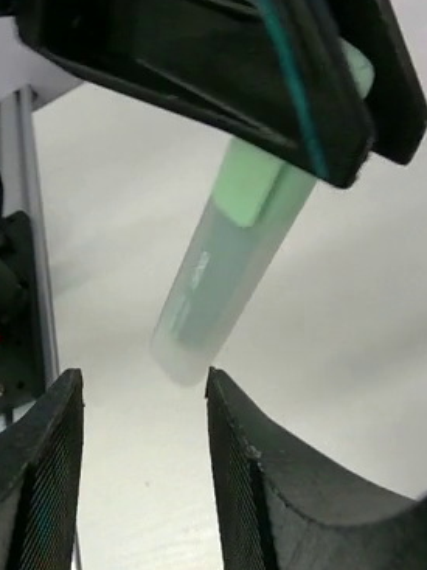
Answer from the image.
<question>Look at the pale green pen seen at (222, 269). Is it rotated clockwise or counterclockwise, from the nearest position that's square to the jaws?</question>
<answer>Clockwise.</answer>
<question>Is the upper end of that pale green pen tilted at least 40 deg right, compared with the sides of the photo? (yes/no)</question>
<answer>No.</answer>
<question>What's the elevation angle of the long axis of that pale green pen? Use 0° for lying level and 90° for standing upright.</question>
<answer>51 deg.</answer>
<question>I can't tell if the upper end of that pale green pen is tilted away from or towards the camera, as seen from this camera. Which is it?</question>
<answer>Towards.</answer>
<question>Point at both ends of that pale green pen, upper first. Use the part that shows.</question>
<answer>(276, 155) and (170, 379)</answer>
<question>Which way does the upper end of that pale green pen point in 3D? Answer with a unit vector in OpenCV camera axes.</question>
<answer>x=0.29, y=-0.61, z=-0.74</answer>
